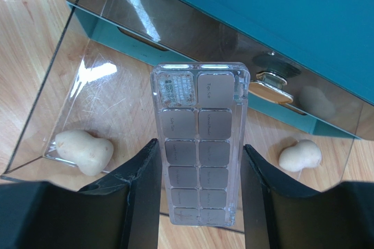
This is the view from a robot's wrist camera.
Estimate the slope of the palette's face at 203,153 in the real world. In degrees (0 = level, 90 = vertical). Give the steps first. Normal (right, down, forward): (-0.07, 0.46, -0.89)
Up: (0.22, 0.01, -0.97)
Result: 31°
